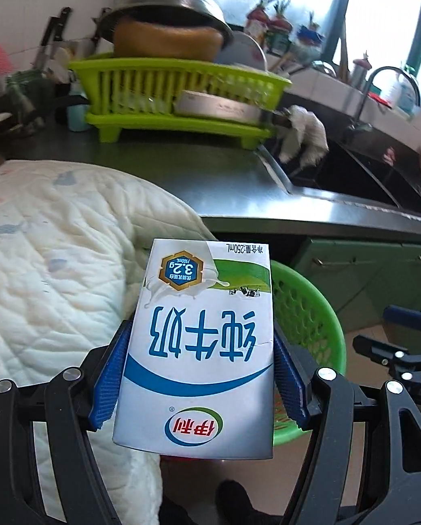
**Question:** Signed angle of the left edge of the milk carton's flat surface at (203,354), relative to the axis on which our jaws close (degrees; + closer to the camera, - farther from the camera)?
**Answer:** -3

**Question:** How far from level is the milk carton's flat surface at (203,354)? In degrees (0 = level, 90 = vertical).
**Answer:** 14°

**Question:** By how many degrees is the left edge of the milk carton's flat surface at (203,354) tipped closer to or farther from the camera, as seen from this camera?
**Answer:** farther from the camera by 2°

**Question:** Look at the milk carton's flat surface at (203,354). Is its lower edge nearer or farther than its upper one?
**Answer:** nearer

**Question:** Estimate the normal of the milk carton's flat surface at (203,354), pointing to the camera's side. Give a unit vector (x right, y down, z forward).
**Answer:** x=-0.01, y=-0.58, z=-0.82

